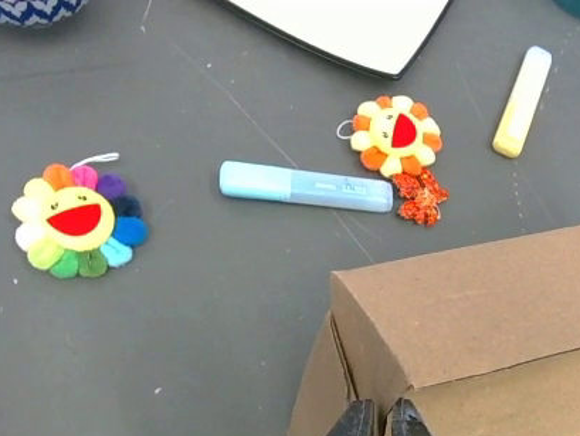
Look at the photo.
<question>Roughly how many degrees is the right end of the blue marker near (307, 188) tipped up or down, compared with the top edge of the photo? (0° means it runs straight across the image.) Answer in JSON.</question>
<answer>{"direction": "down", "degrees": 7}</answer>
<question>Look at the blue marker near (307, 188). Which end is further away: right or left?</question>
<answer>the right end</answer>
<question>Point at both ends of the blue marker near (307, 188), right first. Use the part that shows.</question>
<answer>(393, 198) and (218, 177)</answer>
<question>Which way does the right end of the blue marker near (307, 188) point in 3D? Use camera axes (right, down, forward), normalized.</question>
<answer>[0.99, 0.09, 0.11]</answer>
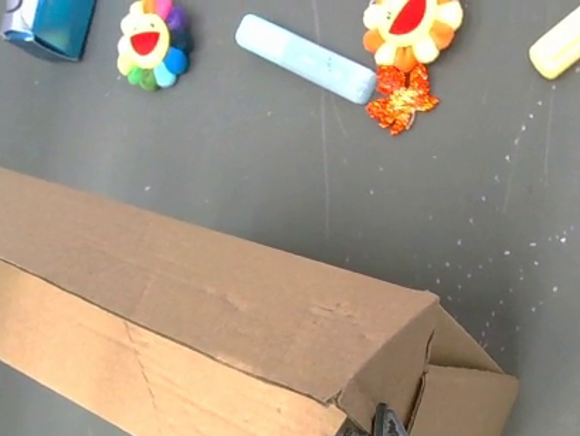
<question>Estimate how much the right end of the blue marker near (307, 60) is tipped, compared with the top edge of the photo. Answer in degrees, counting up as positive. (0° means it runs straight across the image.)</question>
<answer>-26</answer>
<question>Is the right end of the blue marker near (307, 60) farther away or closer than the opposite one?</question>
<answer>closer</answer>
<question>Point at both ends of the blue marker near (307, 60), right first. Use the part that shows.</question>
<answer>(372, 92) and (238, 26)</answer>
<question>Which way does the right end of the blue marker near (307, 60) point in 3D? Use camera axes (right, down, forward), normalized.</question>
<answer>[0.73, 0.43, -0.52]</answer>
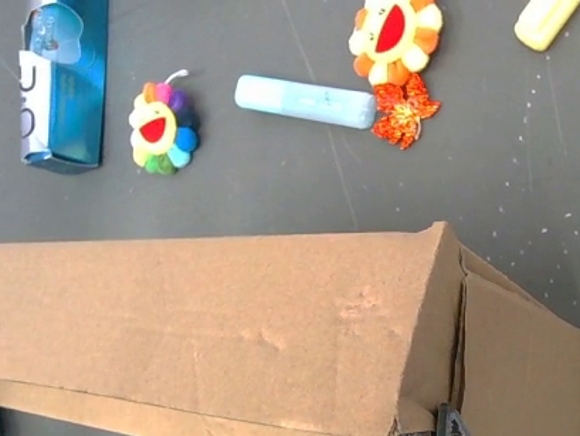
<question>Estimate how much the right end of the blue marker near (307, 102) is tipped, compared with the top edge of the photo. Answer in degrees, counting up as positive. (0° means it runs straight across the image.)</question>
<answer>-9</answer>
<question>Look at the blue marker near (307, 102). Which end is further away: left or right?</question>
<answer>the left end</answer>
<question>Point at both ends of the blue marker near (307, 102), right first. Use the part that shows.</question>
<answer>(375, 113) and (236, 90)</answer>
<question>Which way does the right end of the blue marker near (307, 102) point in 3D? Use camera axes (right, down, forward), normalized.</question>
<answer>[0.75, 0.18, -0.64]</answer>
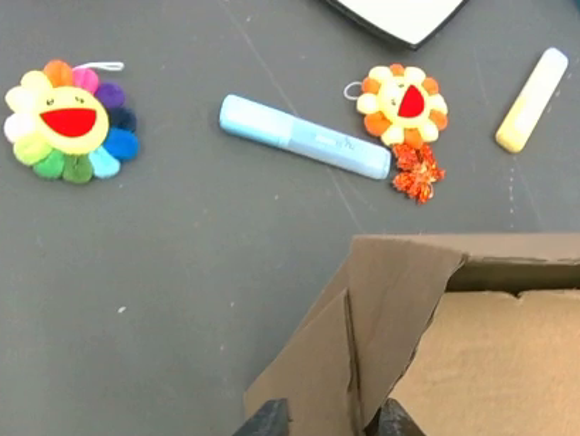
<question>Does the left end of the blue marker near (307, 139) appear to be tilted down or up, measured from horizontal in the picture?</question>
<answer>up</answer>
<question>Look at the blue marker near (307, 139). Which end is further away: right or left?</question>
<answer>the right end</answer>
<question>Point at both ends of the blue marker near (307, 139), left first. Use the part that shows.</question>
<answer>(220, 110) and (390, 167)</answer>
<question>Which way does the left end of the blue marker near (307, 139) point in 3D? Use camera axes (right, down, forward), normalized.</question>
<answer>[-0.95, -0.26, -0.18]</answer>
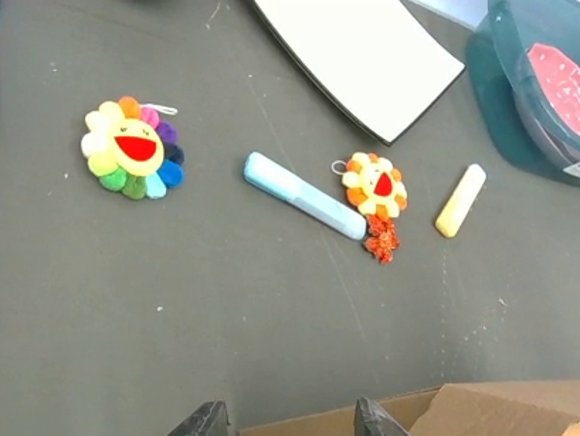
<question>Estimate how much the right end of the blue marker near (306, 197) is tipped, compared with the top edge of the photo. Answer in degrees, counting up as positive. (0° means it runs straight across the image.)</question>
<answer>-31</answer>
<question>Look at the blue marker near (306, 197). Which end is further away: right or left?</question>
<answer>the right end</answer>
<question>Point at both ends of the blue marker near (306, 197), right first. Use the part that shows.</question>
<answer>(366, 233) and (246, 161)</answer>
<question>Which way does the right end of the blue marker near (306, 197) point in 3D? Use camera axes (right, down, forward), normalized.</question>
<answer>[0.82, 0.45, 0.36]</answer>
